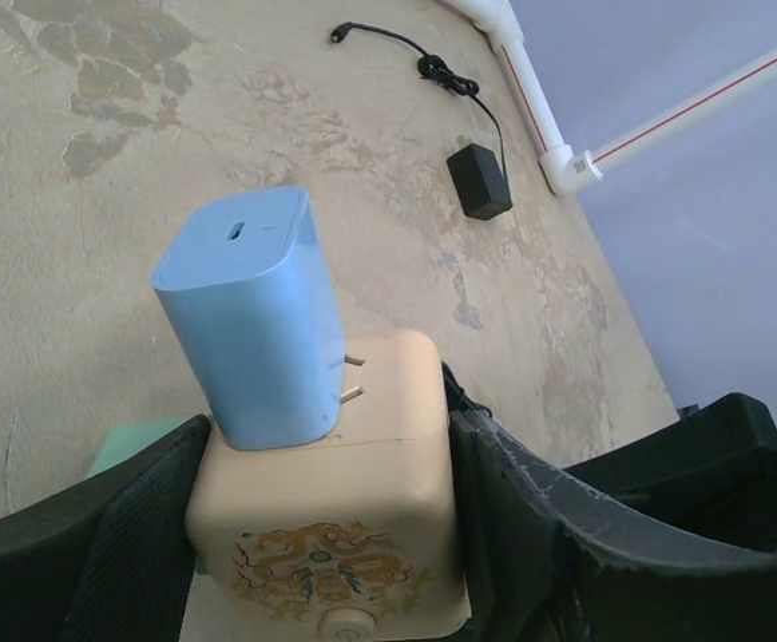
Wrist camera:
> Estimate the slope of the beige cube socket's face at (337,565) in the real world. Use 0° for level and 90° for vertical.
68 degrees
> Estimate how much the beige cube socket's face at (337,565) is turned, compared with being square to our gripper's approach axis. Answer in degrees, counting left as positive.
1
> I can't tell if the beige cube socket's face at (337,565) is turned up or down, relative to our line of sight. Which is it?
Down
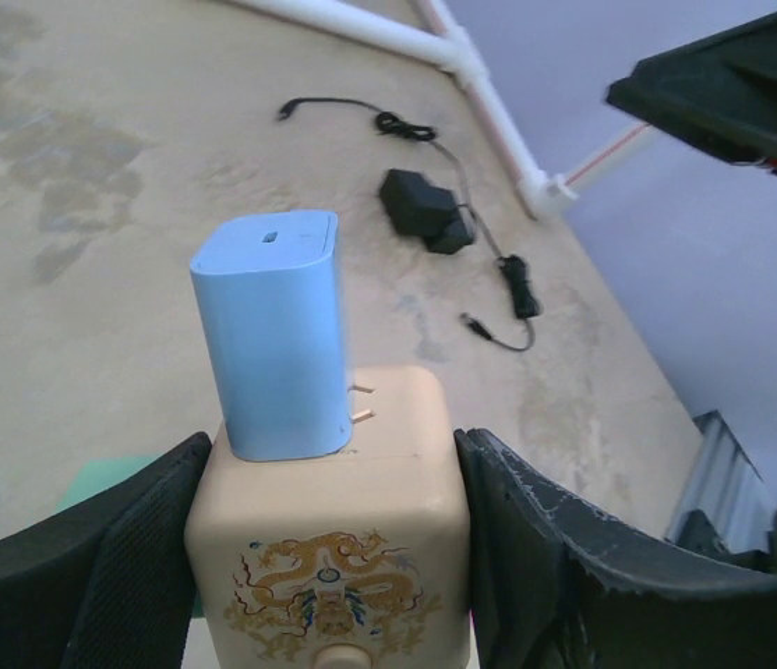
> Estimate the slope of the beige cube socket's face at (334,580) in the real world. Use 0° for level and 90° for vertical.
63 degrees
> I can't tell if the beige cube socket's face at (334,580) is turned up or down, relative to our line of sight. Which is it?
Down
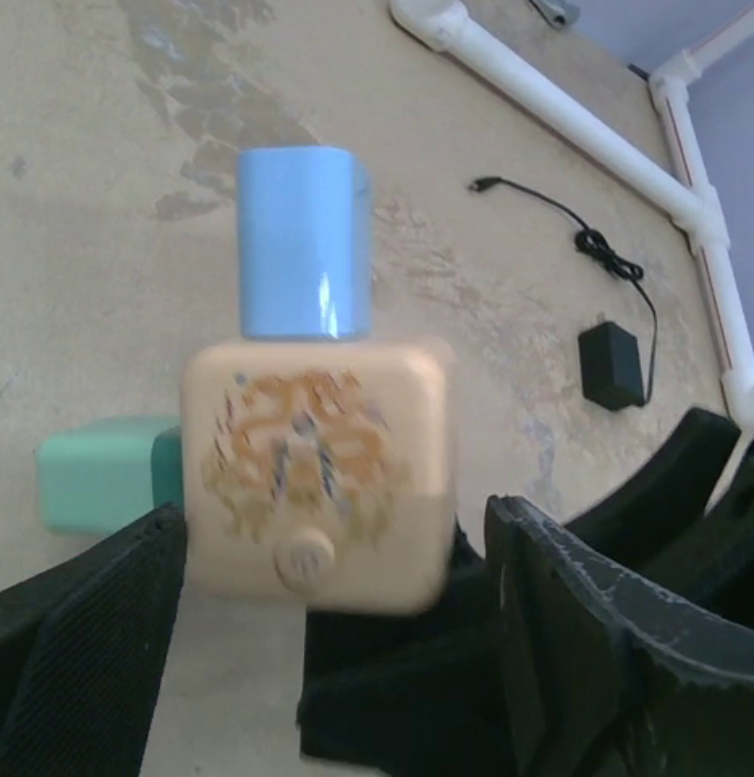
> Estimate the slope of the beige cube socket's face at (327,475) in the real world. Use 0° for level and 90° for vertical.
45 degrees
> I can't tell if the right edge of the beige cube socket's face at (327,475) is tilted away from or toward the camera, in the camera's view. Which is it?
Toward
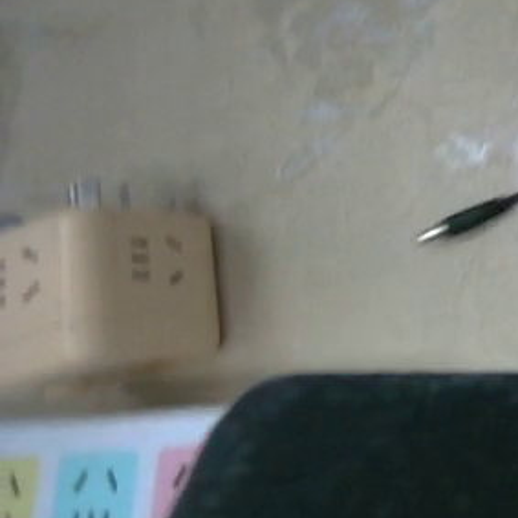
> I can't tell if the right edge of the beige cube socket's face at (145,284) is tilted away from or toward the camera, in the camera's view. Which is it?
Away
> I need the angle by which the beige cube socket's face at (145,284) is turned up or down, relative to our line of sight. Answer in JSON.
{"direction": "up", "degrees": 15}
